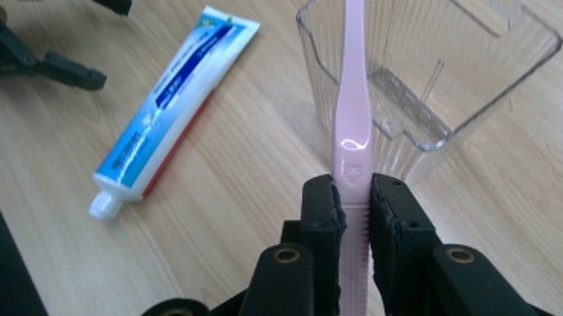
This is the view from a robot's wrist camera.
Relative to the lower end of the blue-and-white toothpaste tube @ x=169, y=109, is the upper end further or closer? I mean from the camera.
further
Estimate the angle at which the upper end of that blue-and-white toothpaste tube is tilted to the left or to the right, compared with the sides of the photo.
34 degrees to the right
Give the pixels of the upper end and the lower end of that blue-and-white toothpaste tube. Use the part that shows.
x=238, y=6 and x=98, y=217
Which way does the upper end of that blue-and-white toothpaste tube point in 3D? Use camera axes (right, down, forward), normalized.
x=0.39, y=-0.83, z=0.39
